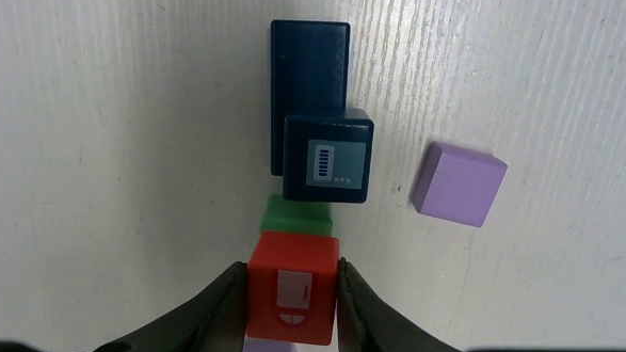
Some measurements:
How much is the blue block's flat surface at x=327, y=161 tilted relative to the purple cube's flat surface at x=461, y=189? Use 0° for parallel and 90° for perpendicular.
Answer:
1°.
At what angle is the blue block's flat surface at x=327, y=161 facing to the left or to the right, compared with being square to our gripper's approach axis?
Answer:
1° to the left.
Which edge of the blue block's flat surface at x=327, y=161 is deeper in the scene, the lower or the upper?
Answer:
The lower edge.
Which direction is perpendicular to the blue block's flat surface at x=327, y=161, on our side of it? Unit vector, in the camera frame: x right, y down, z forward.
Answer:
x=-0.01, y=0.29, z=-0.96
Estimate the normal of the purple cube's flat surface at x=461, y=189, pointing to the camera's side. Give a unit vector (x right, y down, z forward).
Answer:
x=-0.01, y=0.27, z=-0.96
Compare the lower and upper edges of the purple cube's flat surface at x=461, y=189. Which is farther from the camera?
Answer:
The lower edge.
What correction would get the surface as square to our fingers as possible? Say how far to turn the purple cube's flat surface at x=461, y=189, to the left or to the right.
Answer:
Turn it 1° to the right.
